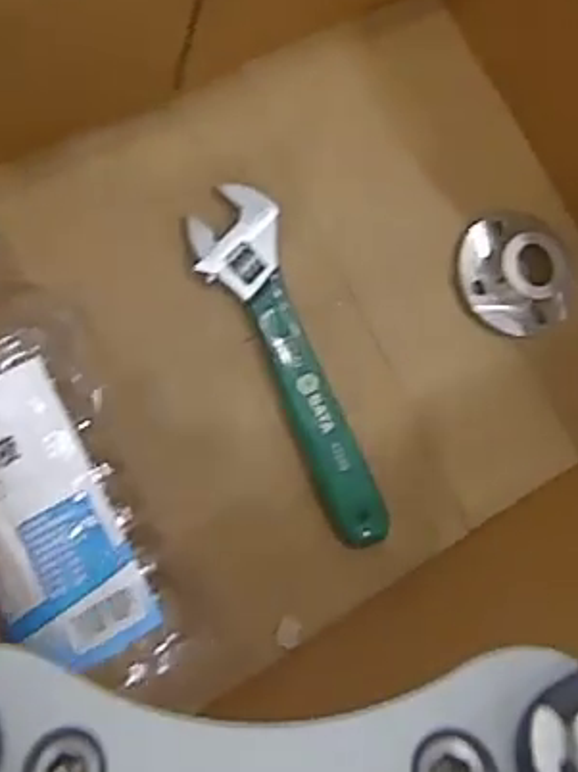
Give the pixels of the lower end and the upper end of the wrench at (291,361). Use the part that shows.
(372,546) and (215,189)

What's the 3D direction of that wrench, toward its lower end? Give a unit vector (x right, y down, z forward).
[0.41, 0.91, 0.01]

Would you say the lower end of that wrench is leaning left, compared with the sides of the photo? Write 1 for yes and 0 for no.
0

